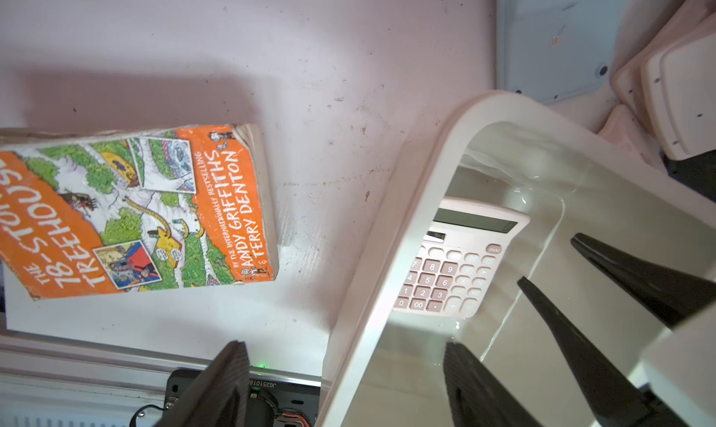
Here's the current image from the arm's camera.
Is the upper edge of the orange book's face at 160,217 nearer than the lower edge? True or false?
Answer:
true
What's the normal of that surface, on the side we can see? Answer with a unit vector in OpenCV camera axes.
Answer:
x=0.15, y=0.42, z=-0.90
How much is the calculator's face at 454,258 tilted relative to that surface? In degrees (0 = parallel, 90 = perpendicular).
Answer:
6°
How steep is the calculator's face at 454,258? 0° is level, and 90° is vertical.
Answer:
9°
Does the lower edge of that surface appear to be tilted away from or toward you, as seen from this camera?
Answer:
away from me
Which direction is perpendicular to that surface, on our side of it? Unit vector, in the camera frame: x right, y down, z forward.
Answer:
x=0.04, y=0.43, z=-0.90
